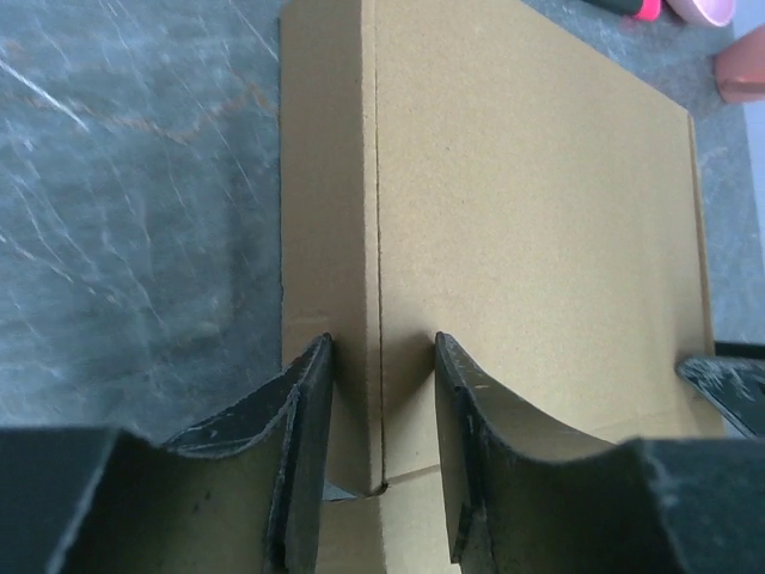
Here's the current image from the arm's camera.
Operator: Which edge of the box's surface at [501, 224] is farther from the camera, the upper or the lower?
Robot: the upper edge
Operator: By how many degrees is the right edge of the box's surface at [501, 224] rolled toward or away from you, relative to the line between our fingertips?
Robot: 38° away from me
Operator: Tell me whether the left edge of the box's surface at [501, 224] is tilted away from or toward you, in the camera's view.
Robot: toward me
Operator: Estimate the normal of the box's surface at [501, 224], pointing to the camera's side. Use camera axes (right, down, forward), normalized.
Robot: (0.59, -0.09, -0.80)
